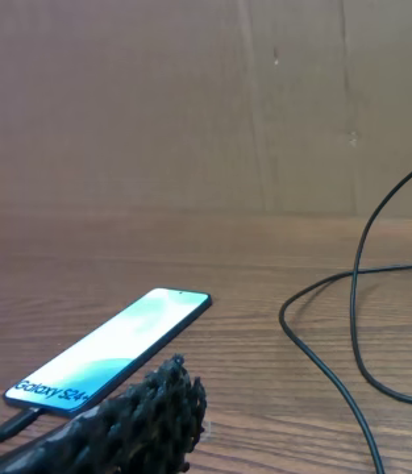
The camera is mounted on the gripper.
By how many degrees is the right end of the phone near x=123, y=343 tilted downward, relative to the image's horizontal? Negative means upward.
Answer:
-37
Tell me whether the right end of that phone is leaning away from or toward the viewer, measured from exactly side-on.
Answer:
Away from the viewer.
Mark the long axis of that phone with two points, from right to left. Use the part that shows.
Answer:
x=200, y=285 and x=23, y=417
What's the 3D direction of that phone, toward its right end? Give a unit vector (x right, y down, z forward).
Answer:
[0.63, -0.43, 0.65]
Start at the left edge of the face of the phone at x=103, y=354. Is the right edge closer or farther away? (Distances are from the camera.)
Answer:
Closer.
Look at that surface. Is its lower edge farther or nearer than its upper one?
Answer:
Nearer.
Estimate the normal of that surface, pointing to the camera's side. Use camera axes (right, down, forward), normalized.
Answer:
[-0.22, -0.90, -0.39]
